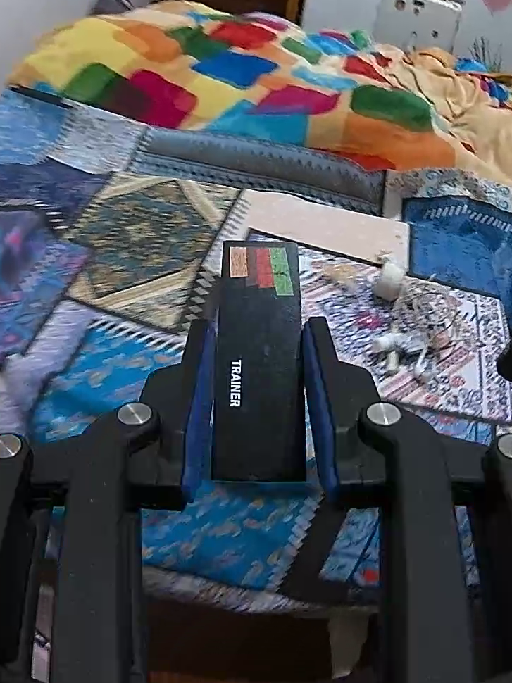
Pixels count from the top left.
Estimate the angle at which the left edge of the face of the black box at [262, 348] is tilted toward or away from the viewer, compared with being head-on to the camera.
away by 1 degree

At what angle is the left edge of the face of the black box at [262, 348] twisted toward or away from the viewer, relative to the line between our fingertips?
away by 2 degrees

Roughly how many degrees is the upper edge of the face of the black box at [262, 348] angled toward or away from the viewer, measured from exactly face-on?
away by 24 degrees

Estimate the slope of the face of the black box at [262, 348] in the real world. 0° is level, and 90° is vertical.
11 degrees

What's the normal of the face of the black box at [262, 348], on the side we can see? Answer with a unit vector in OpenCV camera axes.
[-0.03, -0.42, -0.91]

